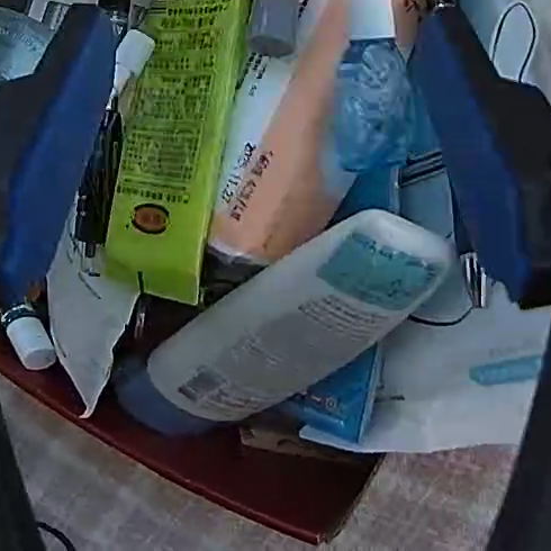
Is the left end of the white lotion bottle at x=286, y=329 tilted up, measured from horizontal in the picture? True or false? false
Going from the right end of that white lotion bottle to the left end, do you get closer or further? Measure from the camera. further
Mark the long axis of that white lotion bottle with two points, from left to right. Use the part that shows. x=132, y=421 and x=430, y=220
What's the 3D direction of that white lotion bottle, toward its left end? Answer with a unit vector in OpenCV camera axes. x=-0.60, y=0.50, z=0.62
